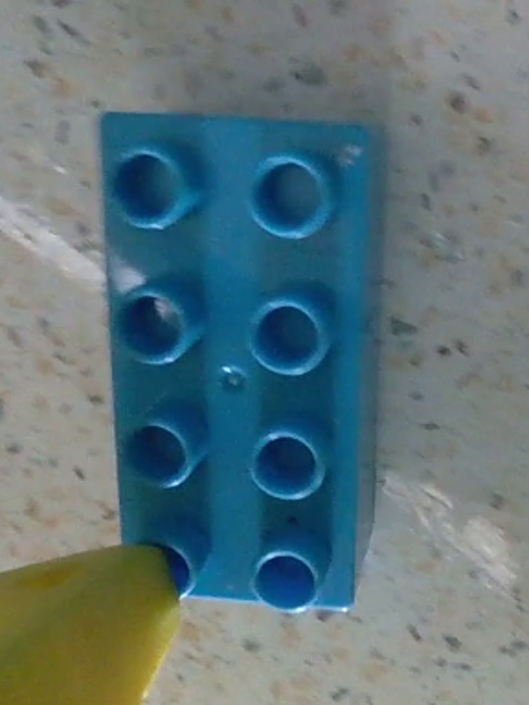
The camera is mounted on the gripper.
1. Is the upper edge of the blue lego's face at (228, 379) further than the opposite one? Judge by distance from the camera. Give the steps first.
Normal (right, down, forward): [-0.24, 0.28, -0.93]
Result: No.
